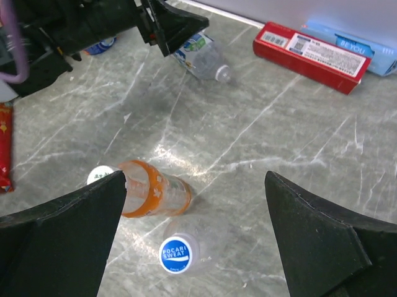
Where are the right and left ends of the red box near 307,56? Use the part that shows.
361,80 and 257,34
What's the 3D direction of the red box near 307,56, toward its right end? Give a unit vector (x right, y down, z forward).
[0.79, 0.52, -0.31]
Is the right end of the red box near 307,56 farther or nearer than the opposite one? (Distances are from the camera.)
Nearer
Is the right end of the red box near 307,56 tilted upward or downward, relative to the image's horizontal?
Downward
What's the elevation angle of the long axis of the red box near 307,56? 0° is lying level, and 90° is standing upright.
0°
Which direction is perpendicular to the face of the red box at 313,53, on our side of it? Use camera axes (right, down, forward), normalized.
[-0.25, -0.21, -0.94]
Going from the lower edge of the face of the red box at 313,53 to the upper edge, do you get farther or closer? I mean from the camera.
Farther
